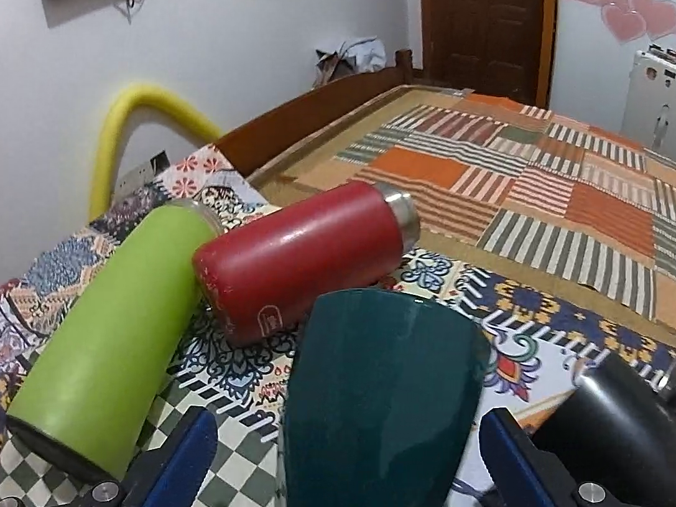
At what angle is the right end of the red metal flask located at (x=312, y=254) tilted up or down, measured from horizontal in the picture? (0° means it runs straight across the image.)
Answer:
27° up.
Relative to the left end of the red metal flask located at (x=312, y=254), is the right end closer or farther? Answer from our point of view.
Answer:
Farther.
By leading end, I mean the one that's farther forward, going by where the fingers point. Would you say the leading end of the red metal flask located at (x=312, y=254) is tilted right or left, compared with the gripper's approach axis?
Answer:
Right.
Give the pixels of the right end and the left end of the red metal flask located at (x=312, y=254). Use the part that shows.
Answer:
(x=415, y=204) and (x=211, y=307)
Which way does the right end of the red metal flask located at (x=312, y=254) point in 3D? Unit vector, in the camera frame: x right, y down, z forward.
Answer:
[0.83, -0.42, 0.35]
